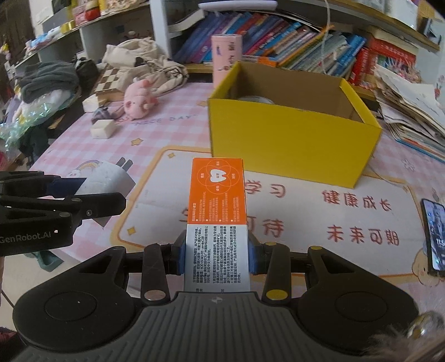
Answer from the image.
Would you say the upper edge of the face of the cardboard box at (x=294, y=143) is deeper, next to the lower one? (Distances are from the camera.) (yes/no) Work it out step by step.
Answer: Normal (right, down, forward): x=-0.23, y=0.71, z=-0.66
Result: no
